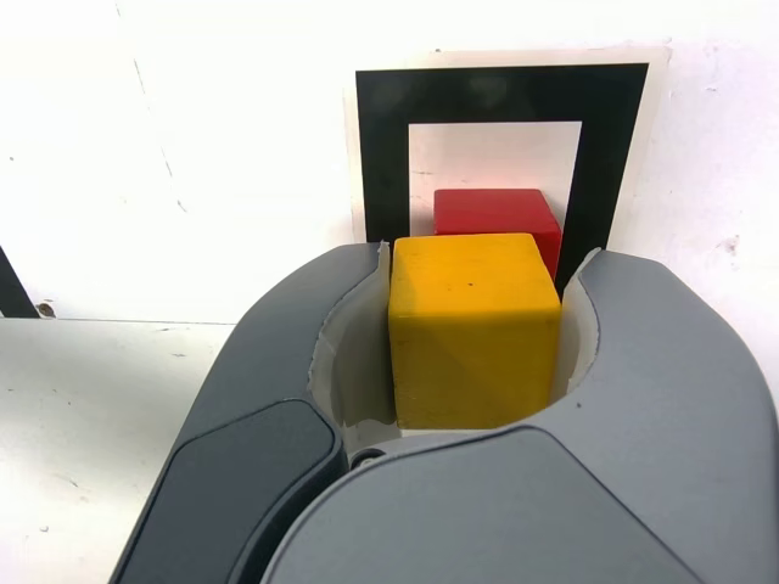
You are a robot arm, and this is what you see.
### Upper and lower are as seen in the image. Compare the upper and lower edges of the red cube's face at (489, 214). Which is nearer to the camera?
The lower edge

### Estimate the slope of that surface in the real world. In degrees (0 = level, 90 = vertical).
90°

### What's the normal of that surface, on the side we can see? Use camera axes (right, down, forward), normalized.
(-0.04, -0.85, -0.53)

